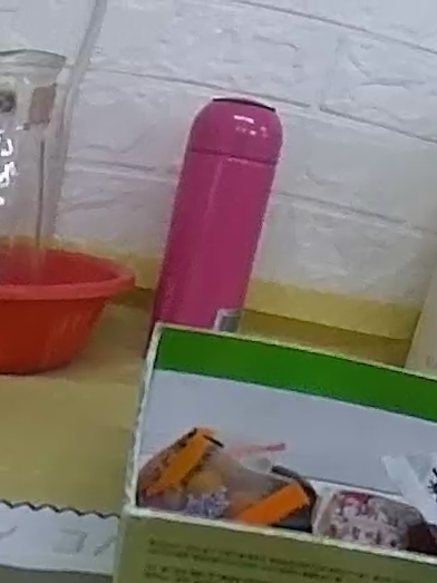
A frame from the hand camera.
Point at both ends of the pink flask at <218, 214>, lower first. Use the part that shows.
<192, 330> and <246, 100>
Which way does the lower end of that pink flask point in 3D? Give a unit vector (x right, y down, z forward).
(-0.19, 0.97, 0.14)
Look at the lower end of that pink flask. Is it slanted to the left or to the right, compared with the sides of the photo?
to the left
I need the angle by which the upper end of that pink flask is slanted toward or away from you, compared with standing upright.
3 degrees away from me
